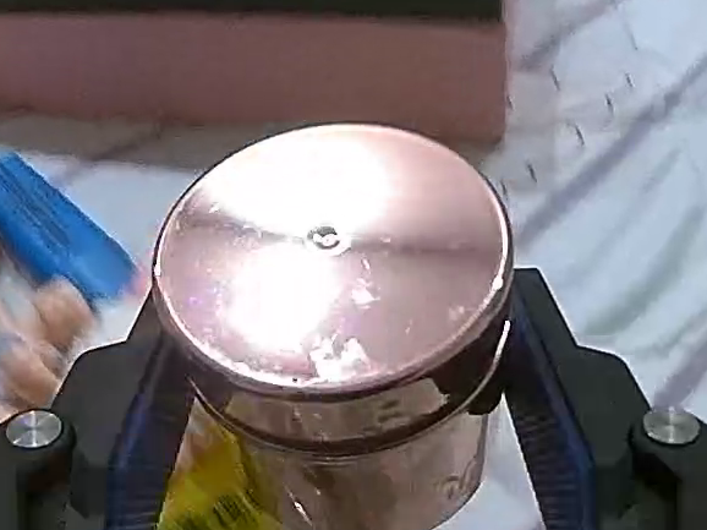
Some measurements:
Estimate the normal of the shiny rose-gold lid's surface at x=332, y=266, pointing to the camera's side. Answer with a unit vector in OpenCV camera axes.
(-0.11, -0.56, -0.82)
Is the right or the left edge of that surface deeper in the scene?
left
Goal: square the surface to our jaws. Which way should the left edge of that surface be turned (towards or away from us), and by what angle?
turn it 7° towards us
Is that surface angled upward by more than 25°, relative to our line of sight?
yes
